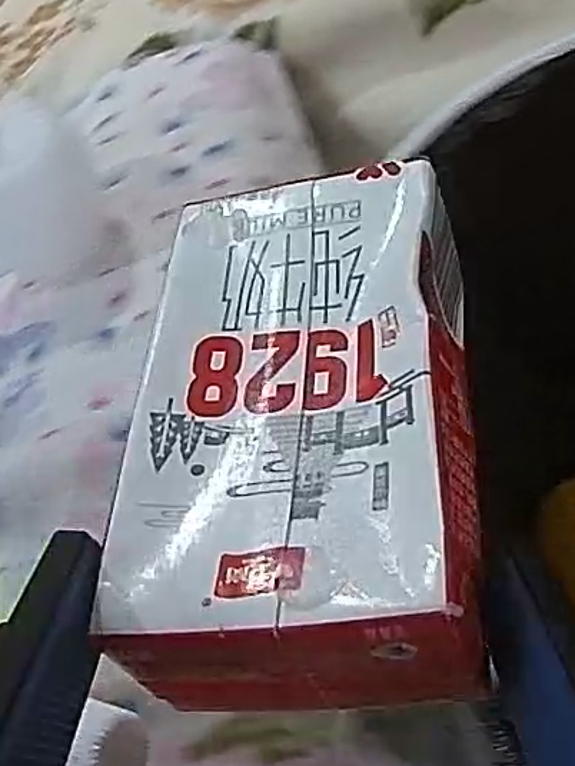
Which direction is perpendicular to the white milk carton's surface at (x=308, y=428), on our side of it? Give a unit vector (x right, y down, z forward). [-0.27, -0.59, -0.76]
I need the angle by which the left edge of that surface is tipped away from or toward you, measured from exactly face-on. 17 deg away
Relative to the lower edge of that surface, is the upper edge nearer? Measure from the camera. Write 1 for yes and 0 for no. 0
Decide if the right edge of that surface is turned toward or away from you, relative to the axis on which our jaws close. Toward
